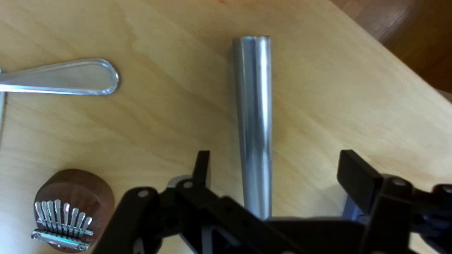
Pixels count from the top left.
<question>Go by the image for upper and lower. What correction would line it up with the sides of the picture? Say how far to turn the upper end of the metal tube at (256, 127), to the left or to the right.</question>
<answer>turn it 1° right</answer>
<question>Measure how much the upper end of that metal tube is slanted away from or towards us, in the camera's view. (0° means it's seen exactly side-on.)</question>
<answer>23° towards</answer>
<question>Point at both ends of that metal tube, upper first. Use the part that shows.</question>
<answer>(254, 35) and (258, 219)</answer>
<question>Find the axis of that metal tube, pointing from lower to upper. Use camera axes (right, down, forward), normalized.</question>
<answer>[-0.06, -0.94, -0.33]</answer>
